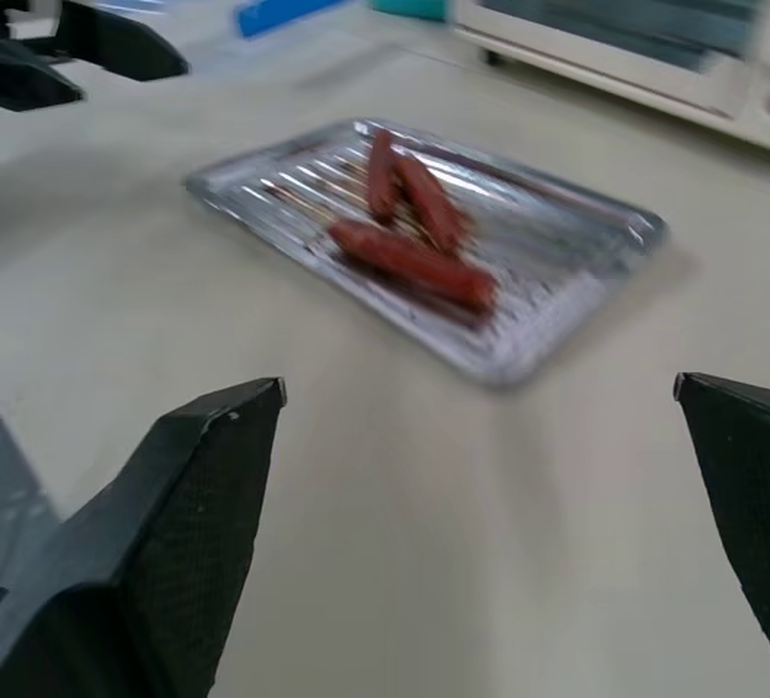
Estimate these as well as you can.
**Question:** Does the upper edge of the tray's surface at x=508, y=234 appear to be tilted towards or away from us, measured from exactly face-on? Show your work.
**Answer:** Normal (right, down, forward): [-0.14, -0.72, -0.68]
Result: away from us

